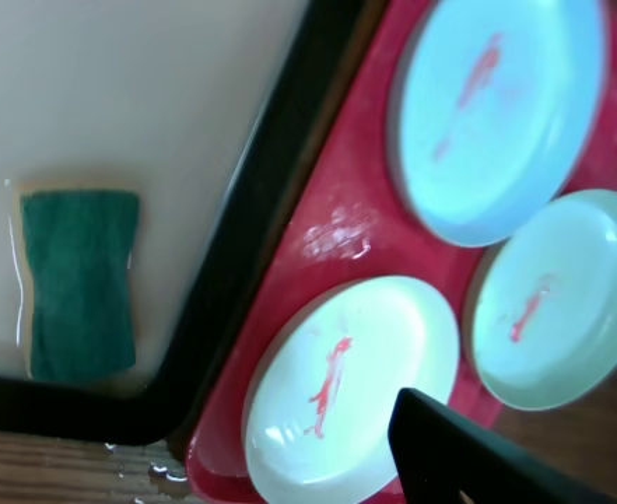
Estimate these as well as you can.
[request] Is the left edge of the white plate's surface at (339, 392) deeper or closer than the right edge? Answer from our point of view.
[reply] Closer
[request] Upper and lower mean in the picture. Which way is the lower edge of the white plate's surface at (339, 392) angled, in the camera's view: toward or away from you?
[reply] Away
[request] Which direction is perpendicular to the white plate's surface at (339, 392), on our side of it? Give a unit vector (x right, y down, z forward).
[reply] [0.60, 0.27, -0.75]
